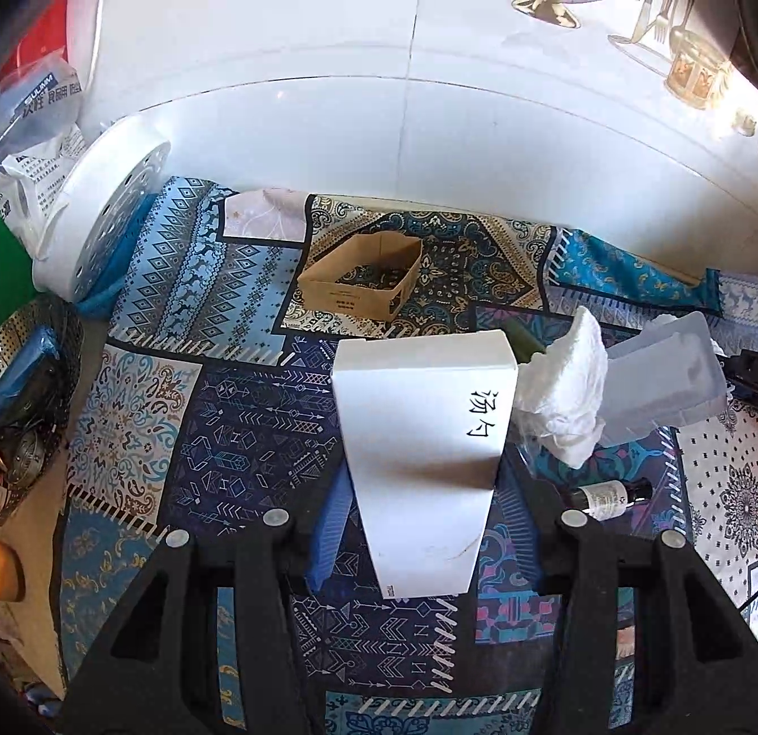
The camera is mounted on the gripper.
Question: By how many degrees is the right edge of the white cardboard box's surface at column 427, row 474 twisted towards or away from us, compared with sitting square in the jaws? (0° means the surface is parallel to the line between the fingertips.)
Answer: 3 degrees away from us

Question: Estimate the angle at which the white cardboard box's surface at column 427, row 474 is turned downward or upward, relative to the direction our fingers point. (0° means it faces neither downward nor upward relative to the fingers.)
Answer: 16 degrees downward

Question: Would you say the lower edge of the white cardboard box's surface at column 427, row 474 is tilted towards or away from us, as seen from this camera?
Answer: away from us

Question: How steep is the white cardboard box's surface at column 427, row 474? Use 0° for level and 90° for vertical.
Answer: 63 degrees

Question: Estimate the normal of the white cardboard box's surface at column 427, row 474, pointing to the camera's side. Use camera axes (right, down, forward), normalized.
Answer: x=-0.05, y=0.52, z=-0.85

